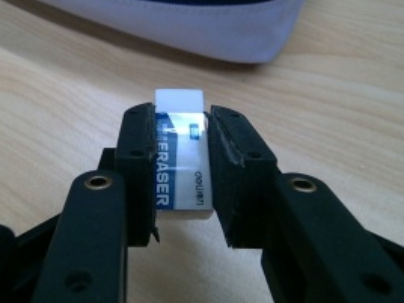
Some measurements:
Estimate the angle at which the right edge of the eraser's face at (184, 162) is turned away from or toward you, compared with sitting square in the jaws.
0°.
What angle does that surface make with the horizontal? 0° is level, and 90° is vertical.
6°.
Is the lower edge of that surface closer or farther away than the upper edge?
Closer.
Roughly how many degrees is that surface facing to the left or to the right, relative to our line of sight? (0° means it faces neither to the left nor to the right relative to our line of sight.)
6° right.
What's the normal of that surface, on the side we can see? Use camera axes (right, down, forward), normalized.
(0.13, -0.45, -0.89)
